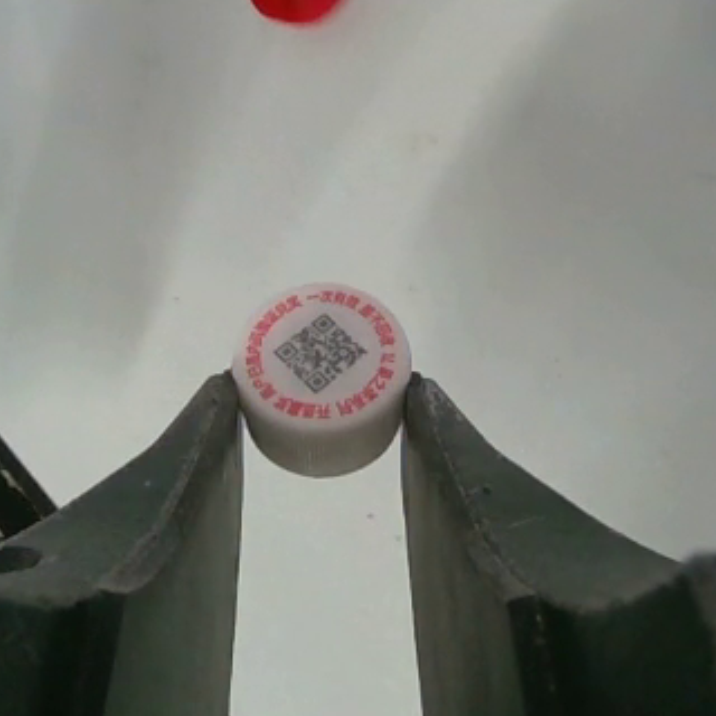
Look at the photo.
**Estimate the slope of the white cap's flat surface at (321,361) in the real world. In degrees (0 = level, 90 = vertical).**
52 deg.

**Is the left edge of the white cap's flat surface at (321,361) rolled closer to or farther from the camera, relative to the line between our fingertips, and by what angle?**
1 deg closer to the camera.

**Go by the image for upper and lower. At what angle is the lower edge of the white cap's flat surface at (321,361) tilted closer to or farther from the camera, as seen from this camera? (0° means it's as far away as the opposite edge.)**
33 deg closer to the camera.

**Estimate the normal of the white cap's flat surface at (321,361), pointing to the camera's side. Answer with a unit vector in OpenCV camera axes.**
x=0.02, y=-0.55, z=-0.84

